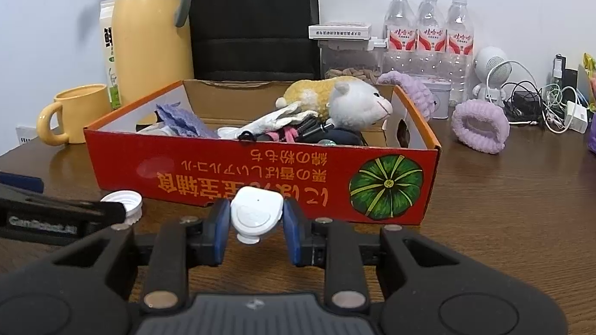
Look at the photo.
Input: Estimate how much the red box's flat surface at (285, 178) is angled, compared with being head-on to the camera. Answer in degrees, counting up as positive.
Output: -32
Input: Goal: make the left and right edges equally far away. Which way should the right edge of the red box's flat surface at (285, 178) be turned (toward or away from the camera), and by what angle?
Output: Turn it 12 degrees away from the camera
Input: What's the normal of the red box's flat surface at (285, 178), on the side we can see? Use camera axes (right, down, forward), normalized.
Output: (-0.14, 0.49, -0.86)
